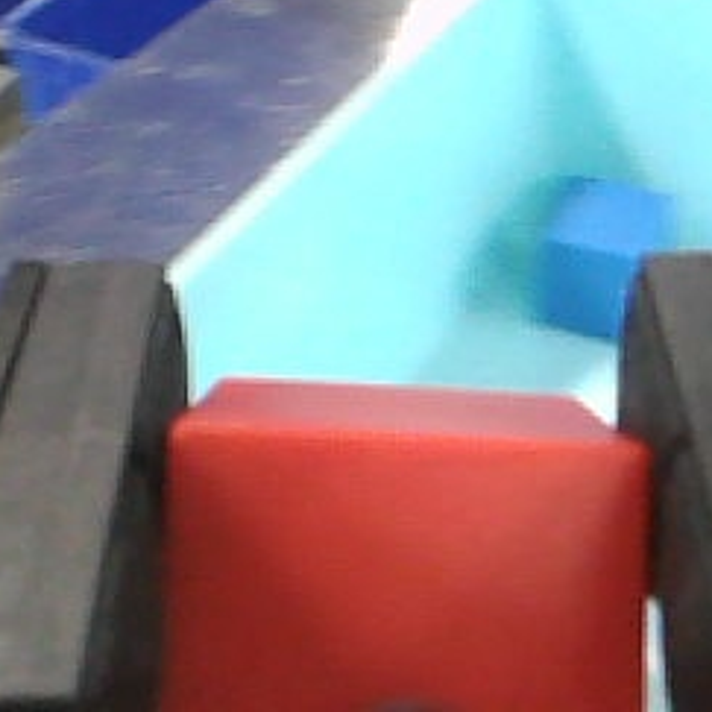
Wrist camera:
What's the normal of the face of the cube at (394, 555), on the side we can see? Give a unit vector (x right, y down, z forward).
(-0.03, 0.35, -0.93)

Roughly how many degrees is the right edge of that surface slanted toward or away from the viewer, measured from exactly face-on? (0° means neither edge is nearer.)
0 degrees.

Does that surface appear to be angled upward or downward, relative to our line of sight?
Down.

